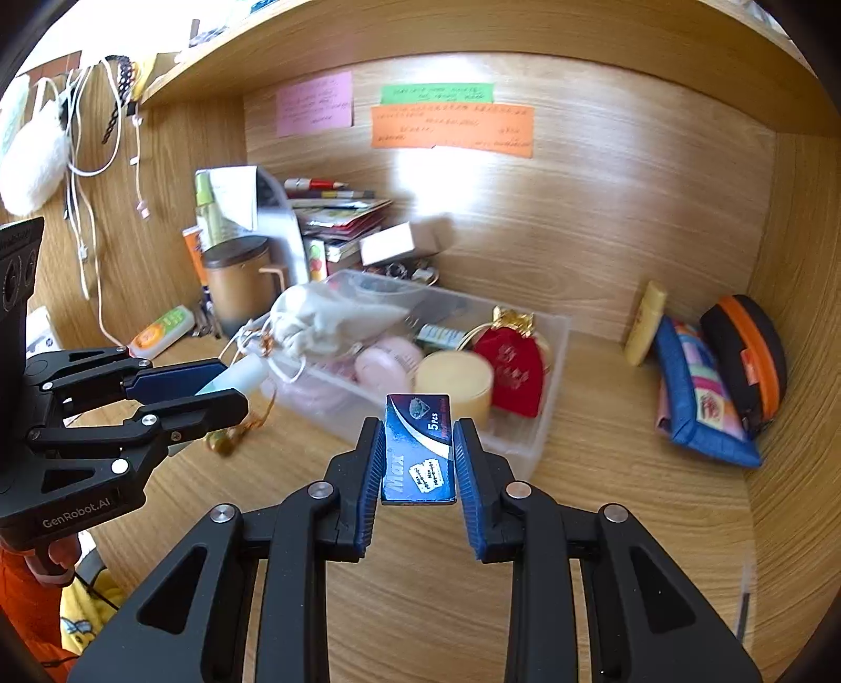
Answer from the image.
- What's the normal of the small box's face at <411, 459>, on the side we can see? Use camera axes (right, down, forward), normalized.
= x=0.01, y=-0.65, z=-0.76
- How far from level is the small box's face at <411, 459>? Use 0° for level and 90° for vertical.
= 15°
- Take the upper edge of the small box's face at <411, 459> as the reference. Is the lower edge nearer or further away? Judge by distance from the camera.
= nearer
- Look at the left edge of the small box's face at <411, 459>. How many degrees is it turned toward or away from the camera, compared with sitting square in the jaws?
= 0°
